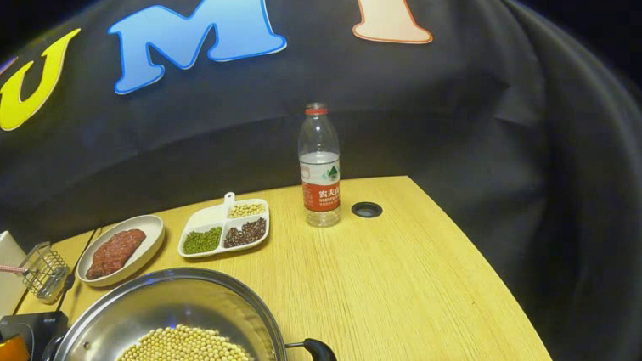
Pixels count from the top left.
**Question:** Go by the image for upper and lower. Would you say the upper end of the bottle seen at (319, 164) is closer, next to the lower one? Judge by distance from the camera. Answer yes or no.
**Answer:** yes

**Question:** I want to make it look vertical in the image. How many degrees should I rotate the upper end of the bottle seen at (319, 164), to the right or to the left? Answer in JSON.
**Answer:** {"turn": "right", "degrees": 5}

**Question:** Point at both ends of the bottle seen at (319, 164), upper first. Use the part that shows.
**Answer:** (313, 102) and (324, 226)

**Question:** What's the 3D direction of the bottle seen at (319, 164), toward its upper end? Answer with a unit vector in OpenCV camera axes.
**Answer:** x=-0.07, y=-0.97, z=-0.22

